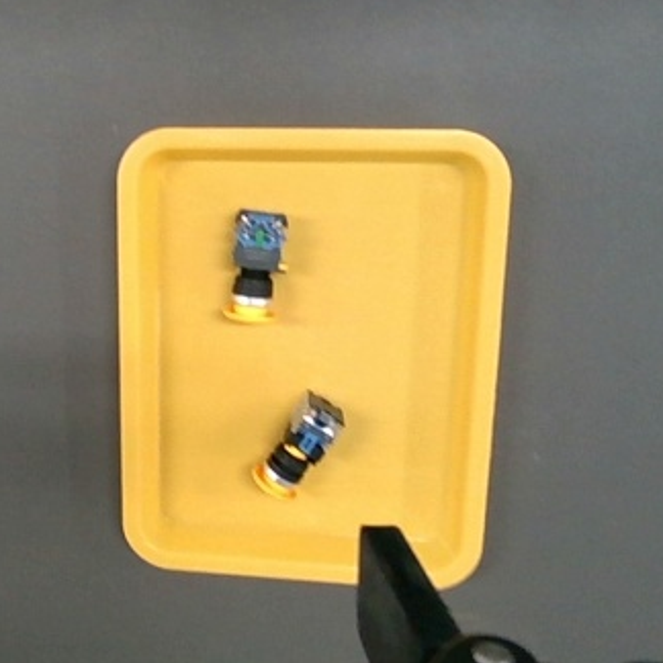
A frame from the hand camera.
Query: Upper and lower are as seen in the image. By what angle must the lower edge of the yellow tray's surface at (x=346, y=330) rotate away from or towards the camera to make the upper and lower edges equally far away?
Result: Turn it towards the camera by 14°
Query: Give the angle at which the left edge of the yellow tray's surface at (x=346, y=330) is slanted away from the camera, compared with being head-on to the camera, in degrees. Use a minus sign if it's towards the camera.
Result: -5
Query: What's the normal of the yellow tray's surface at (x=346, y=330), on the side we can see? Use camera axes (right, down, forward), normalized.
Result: (0.06, 0.24, -0.97)
